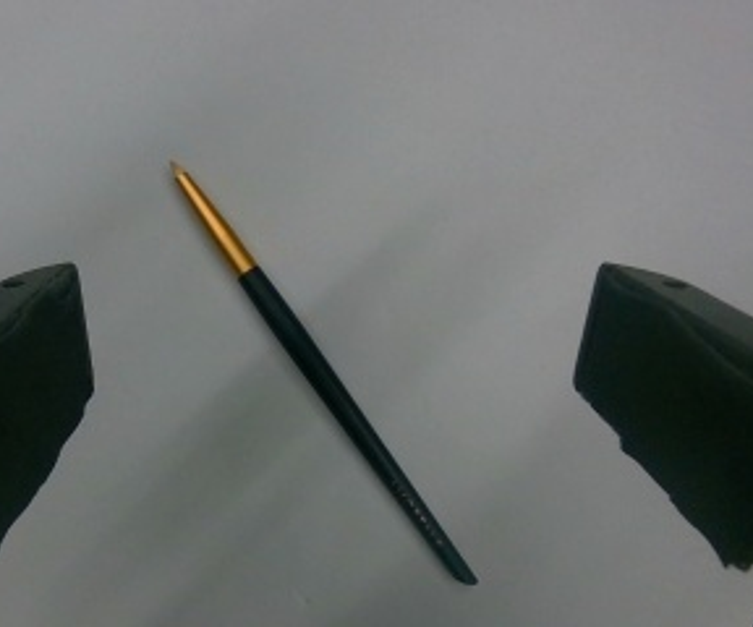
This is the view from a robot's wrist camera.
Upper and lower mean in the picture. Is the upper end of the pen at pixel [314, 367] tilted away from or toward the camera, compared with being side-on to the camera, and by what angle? Toward by 4 deg.
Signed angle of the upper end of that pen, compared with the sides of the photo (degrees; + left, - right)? 35
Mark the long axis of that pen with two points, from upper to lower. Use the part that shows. [171, 164] and [469, 587]
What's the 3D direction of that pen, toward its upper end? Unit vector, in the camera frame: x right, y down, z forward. x=-0.58, y=-0.82, z=-0.04
